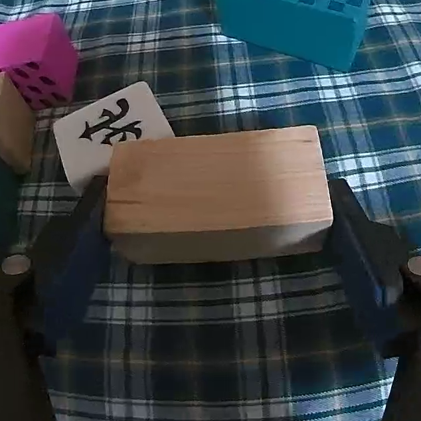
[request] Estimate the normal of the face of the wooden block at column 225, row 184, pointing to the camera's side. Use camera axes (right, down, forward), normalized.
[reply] x=-0.11, y=-0.38, z=-0.92
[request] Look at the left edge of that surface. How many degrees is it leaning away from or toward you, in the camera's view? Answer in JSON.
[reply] {"direction": "away", "degrees": 5}
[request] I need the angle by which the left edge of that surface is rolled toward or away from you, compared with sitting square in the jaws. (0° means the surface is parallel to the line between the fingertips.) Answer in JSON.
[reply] {"direction": "away", "degrees": 6}
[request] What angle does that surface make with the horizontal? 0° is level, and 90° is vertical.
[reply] 1°
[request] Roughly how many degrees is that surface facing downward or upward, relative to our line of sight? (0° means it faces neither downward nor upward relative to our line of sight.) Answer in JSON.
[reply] {"direction": "up", "degrees": 26}
